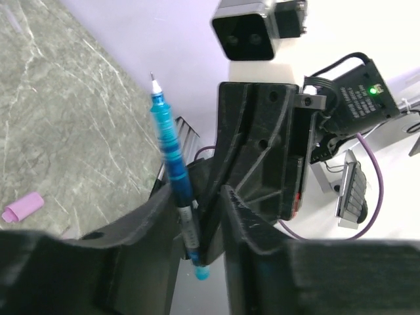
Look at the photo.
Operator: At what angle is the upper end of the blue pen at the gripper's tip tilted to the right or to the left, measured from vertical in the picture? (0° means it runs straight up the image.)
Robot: Left by 13 degrees
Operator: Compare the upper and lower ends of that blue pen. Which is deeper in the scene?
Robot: Lower
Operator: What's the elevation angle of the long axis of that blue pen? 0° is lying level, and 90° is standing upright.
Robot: 29 degrees
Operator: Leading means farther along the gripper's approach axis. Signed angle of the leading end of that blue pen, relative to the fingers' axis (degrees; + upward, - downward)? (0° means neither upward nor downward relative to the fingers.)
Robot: 71
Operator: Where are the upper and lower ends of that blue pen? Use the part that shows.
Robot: (153, 72) and (202, 279)
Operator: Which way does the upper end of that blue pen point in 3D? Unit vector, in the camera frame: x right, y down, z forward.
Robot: [-0.12, -0.85, -0.52]
